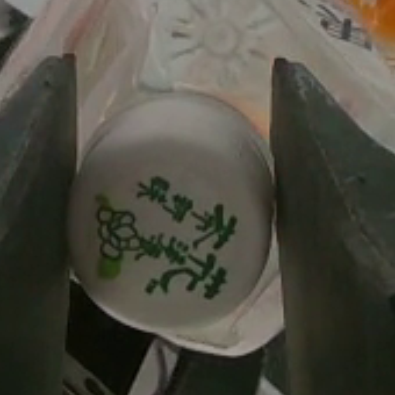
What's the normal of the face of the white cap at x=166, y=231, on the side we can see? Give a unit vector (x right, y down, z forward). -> (0.03, 0.19, -0.98)
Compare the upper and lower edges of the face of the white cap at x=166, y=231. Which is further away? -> Lower.
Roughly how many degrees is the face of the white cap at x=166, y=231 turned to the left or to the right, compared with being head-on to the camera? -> 0°.
